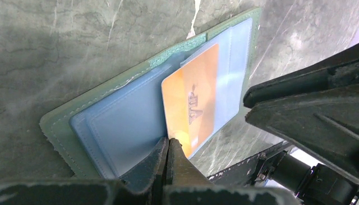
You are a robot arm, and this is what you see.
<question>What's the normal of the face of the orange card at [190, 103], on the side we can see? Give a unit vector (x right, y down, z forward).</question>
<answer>x=0.76, y=0.33, z=-0.56</answer>
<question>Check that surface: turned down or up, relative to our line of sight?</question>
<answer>Down.</answer>
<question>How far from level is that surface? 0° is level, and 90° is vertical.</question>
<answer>6 degrees.</answer>
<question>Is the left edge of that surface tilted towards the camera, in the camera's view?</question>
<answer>Yep.</answer>
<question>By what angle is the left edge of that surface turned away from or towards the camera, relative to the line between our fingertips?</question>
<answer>51 degrees towards.</answer>
